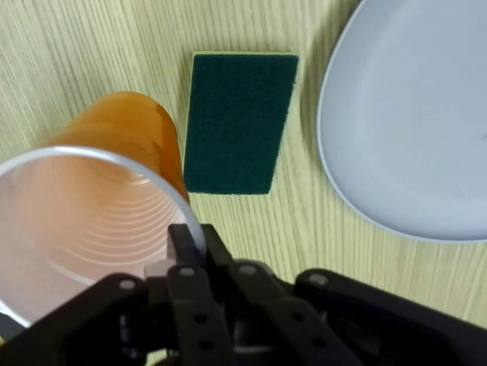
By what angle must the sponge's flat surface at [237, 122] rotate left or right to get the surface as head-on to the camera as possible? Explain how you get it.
Normal (right, down, forward): x=0.11, y=0.47, z=-0.87
Result: Turn it 6 degrees left

